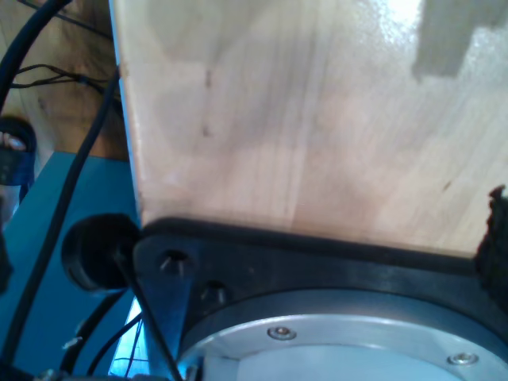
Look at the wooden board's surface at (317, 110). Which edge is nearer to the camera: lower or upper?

The upper edge

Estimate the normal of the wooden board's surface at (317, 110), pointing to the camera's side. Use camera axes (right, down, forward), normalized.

[-0.12, 0.69, -0.71]

